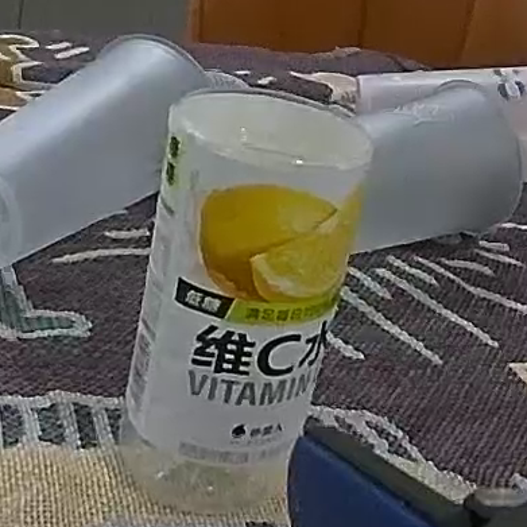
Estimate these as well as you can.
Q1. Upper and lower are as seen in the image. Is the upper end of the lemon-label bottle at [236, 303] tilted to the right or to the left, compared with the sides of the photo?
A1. to the right

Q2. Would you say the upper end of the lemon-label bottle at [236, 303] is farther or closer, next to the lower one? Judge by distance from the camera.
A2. closer

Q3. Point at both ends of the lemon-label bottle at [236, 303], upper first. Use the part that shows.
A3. [277, 95] and [187, 508]

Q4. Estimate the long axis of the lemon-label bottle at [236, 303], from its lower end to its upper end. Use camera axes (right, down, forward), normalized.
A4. (0.20, -0.89, -0.40)

